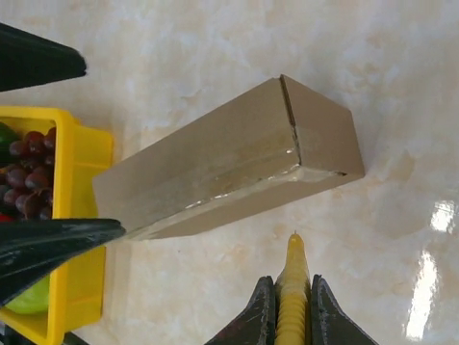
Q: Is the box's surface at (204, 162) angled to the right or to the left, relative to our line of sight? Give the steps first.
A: Normal (right, down, forward): [-0.66, -0.08, -0.75]
Result: Left.
